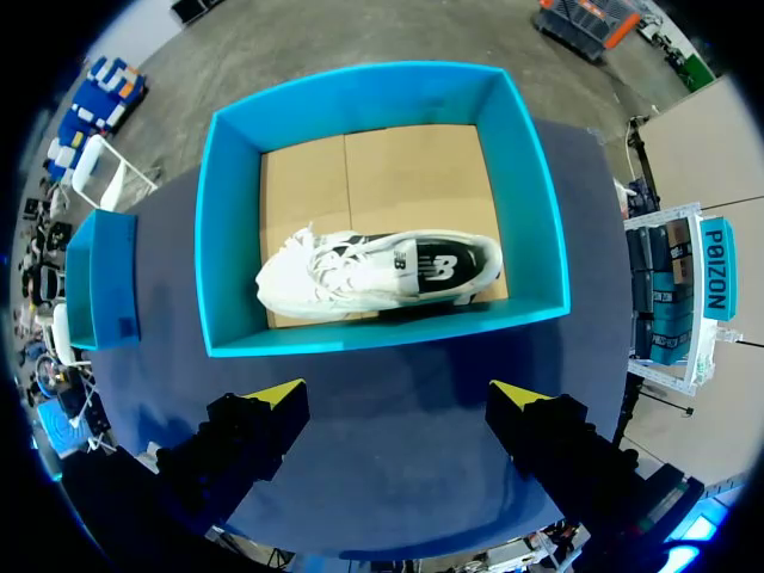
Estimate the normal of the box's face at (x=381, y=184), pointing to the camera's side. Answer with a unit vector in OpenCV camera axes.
(-0.05, 0.01, -1.00)
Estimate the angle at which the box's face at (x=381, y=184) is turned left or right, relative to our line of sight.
left by 3°
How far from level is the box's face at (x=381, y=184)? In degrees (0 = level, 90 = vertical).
1°
